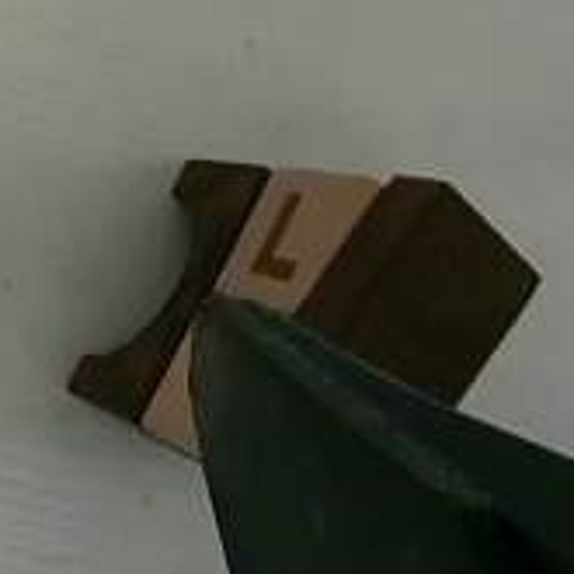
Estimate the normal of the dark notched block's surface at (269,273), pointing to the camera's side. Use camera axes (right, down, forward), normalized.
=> (-0.66, -0.45, -0.59)
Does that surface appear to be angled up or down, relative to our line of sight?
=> up
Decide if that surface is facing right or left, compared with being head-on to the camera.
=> left
